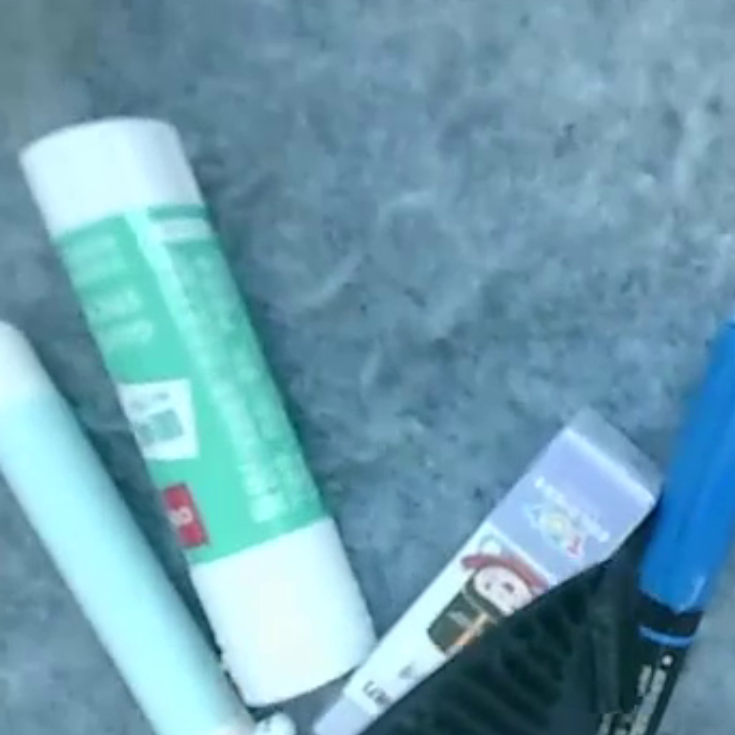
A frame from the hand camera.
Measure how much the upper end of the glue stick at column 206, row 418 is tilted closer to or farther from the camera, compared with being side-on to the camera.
3 degrees farther

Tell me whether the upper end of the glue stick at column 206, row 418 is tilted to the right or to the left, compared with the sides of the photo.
left

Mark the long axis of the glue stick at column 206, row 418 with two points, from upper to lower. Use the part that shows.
column 80, row 124 and column 322, row 685

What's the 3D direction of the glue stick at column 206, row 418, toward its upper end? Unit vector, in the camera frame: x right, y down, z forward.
(-0.36, -0.93, 0.05)

